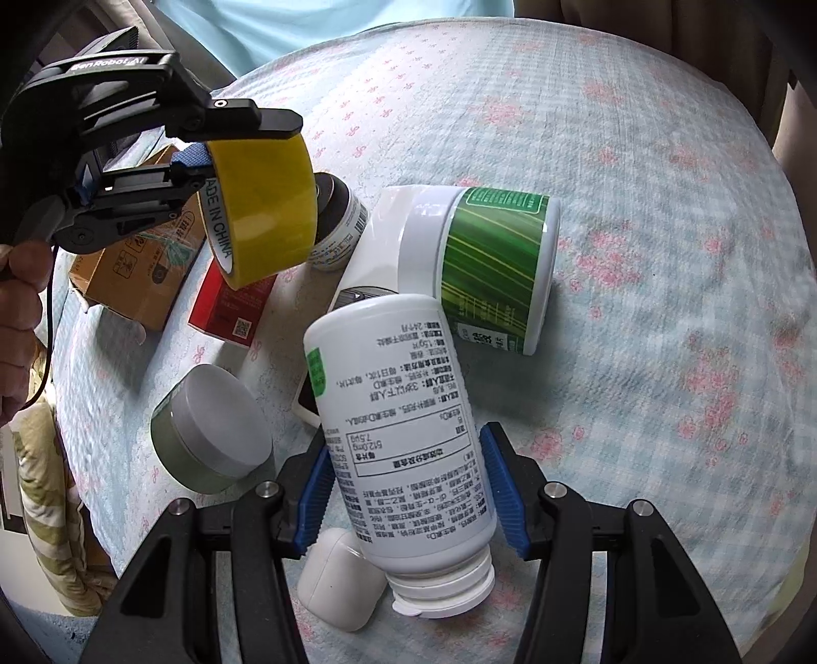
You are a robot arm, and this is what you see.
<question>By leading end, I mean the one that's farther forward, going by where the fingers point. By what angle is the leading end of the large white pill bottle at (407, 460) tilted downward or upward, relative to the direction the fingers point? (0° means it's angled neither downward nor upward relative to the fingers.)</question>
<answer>67 degrees up</answer>
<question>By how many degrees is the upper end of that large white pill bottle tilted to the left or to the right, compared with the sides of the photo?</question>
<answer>15 degrees left</answer>
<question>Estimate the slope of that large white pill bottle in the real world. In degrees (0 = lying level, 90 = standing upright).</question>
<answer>13 degrees</answer>
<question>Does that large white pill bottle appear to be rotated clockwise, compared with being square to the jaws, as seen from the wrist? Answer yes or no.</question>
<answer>no</answer>
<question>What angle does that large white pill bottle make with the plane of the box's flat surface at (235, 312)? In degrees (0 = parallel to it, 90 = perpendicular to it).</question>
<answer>27 degrees</answer>
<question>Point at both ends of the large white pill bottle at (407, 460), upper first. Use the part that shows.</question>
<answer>(367, 299) and (452, 615)</answer>
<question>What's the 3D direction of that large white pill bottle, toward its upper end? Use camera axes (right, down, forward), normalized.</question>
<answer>(-0.25, -0.95, 0.19)</answer>
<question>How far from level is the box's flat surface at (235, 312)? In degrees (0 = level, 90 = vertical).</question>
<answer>77 degrees</answer>
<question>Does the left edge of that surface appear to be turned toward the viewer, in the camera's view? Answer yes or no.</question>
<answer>yes</answer>
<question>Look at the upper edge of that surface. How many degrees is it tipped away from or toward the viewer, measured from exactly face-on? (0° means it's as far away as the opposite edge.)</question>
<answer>7 degrees toward</answer>
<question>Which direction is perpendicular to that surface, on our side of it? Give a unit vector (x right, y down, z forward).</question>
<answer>(0.81, 0.16, -0.57)</answer>
